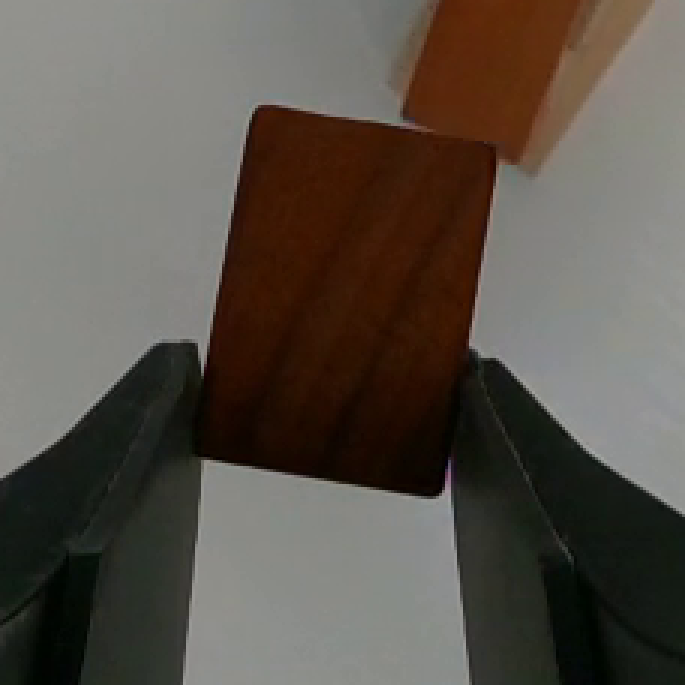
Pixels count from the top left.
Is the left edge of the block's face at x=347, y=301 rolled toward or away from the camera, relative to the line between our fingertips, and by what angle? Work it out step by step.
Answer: Normal (right, down, forward): [-0.01, -0.01, -1.00]
Line between the fingertips: [1.00, -0.01, 0.01]
Result: away by 1 degree
